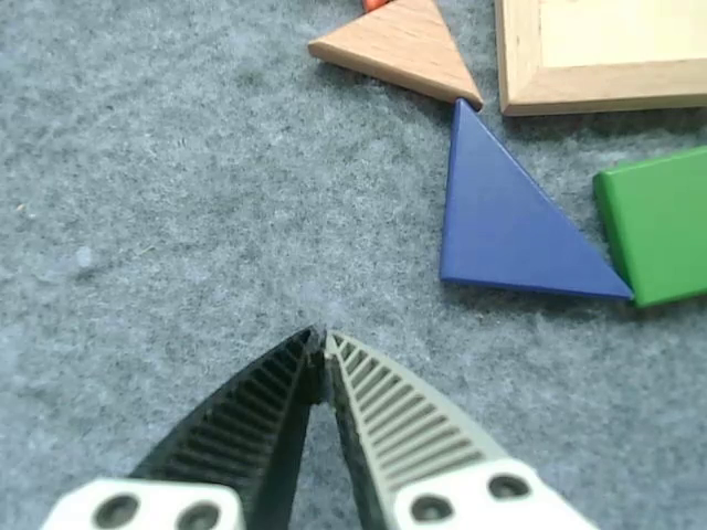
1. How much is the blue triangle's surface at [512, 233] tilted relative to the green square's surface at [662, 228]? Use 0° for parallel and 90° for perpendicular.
4 degrees.
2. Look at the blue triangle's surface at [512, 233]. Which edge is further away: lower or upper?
Upper.
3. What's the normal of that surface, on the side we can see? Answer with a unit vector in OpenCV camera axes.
x=-0.07, y=-0.09, z=-0.99
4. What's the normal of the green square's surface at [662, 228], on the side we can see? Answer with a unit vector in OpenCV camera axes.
x=-0.12, y=-0.07, z=-0.99
